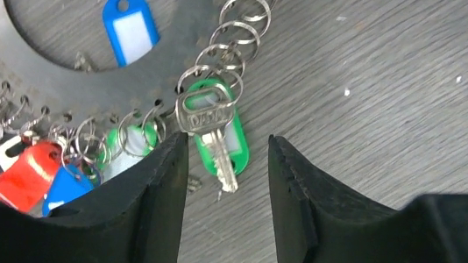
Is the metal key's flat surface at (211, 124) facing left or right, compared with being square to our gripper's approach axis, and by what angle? left by 6 deg
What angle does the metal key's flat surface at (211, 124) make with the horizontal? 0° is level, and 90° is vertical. 2 deg
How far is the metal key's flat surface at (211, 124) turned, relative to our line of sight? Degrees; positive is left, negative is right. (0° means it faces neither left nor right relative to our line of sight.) 7
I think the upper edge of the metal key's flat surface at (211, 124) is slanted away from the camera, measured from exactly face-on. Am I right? no
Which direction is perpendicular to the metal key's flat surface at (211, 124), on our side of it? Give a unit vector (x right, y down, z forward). x=-0.07, y=0.19, z=-0.98
